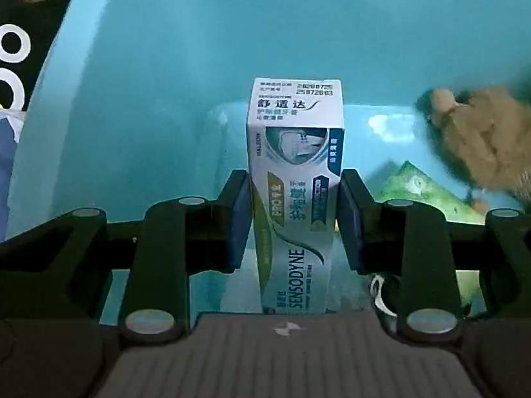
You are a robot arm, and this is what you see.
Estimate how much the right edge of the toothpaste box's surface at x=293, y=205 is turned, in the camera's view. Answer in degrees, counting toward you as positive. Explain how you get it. Normal (right, down, forward): [-0.11, 0.65, -0.75]
Result: 5
